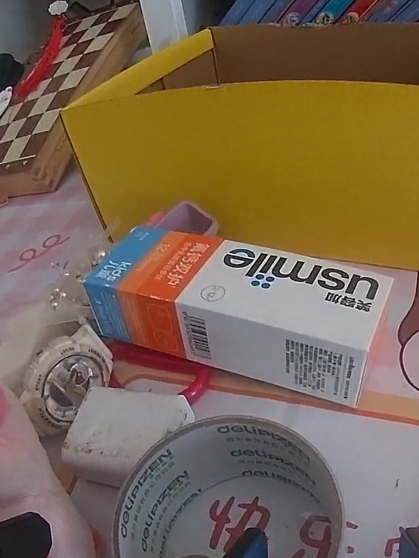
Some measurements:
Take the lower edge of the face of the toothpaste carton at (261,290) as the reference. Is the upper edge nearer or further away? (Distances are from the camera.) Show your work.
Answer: Normal (right, down, forward): [-0.12, -0.77, -0.63]
Result: Further away
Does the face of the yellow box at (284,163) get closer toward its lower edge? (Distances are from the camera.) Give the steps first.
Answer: Normal (right, down, forward): [-0.39, 0.65, -0.65]
Result: Nope
